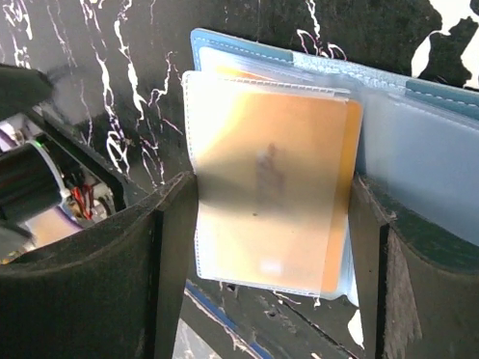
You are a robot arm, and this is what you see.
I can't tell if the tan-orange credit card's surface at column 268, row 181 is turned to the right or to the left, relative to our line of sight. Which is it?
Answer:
Left.
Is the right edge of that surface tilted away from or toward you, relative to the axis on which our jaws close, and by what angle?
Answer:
10 degrees toward.
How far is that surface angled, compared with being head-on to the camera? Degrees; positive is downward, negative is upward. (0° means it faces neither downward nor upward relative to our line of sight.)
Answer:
36
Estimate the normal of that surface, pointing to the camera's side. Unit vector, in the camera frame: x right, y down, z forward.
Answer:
[-0.27, 0.56, -0.78]
